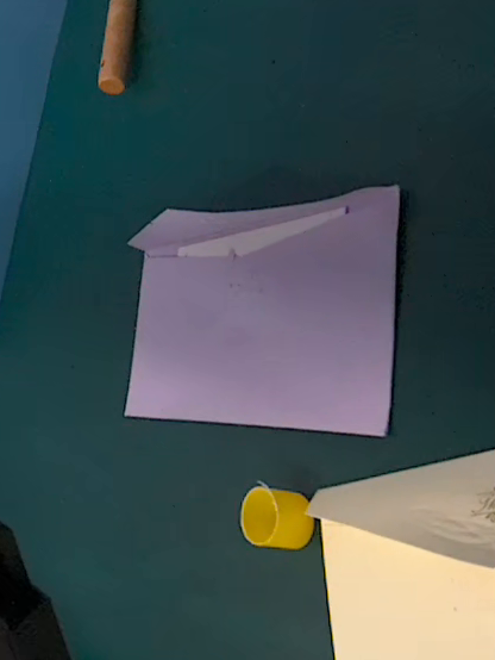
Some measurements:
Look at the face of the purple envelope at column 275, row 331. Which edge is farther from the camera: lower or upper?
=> upper
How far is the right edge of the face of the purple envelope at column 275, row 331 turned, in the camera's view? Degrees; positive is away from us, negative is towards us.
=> -48
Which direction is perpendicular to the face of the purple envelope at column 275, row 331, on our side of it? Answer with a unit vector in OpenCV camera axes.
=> (-0.75, -0.18, -0.64)
